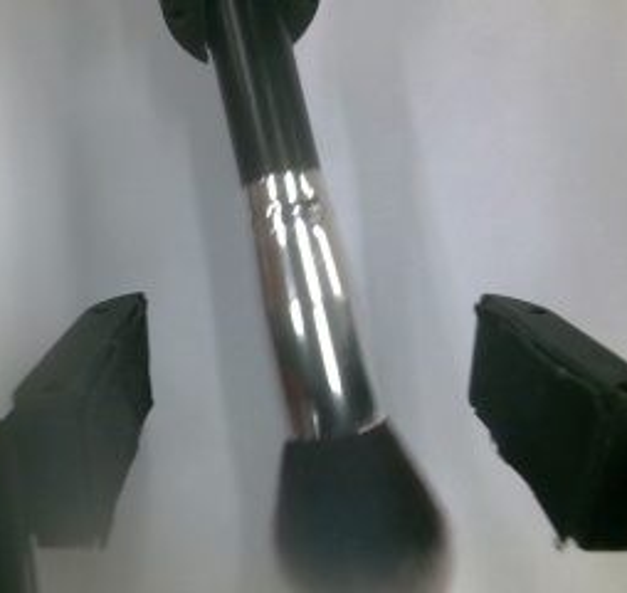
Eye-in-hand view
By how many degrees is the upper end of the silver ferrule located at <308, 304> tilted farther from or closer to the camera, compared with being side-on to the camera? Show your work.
Ends: upper <281, 172>; lower <335, 437>
Axis, lower to upper (right, down, forward): [-0.20, -0.98, 0.04]
Result: 2 deg farther
